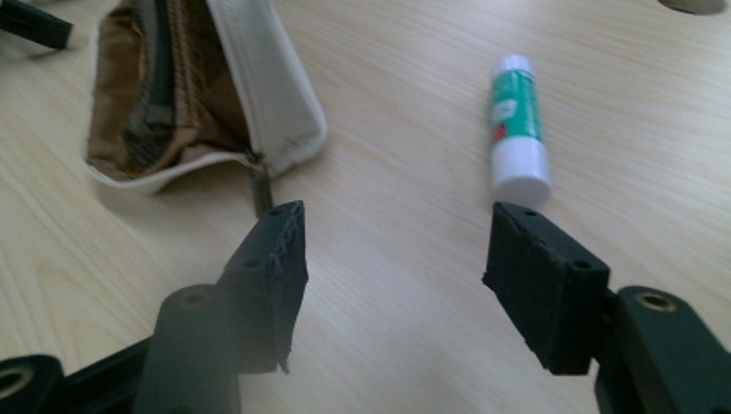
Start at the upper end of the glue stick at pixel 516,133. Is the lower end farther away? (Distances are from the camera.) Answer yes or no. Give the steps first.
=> Ends: lower 521,207; upper 511,55
Axis, upper to lower (right, down, forward): x=-0.17, y=0.83, z=-0.54
Result: No
